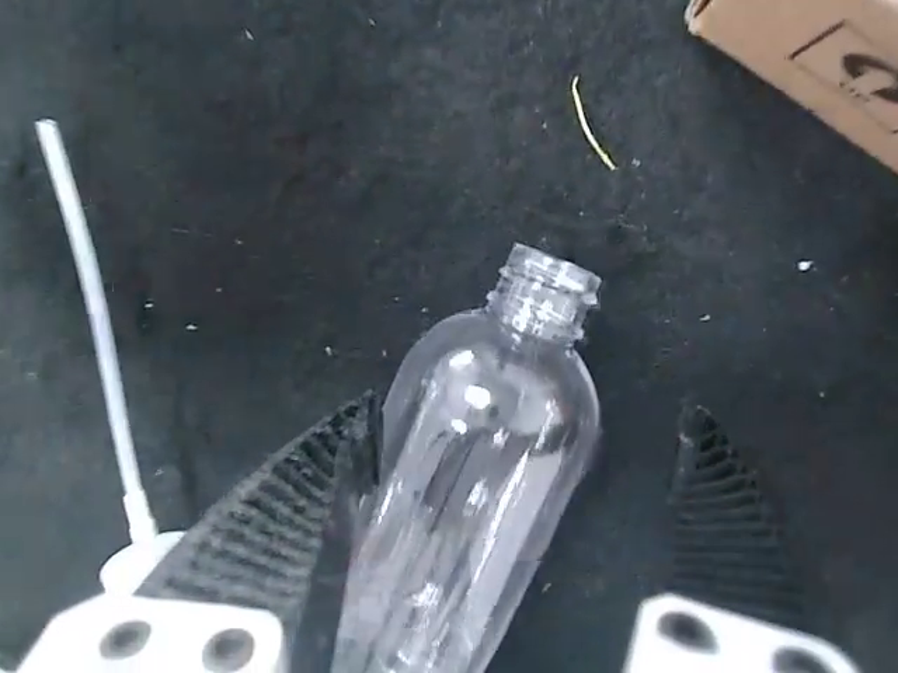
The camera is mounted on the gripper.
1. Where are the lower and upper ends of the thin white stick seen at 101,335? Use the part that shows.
144,541 and 55,119
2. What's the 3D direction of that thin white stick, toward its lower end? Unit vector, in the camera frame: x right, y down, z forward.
x=0.12, y=0.98, z=0.17
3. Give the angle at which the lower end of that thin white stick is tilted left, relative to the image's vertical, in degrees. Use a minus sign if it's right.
-12
